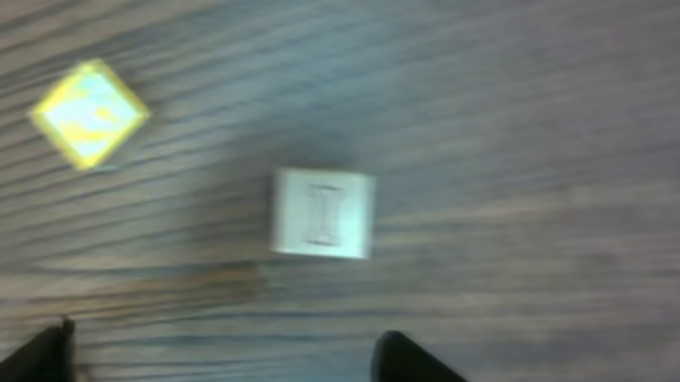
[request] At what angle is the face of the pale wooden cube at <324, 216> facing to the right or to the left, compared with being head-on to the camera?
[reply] right by 3 deg
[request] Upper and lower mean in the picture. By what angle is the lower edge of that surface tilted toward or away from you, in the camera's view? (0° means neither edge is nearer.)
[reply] away by 8 deg
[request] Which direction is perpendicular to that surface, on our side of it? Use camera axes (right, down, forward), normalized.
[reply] x=0.09, y=0.08, z=-0.99
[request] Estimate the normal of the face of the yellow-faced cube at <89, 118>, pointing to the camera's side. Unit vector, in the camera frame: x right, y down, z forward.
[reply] x=0.15, y=0.05, z=-0.99
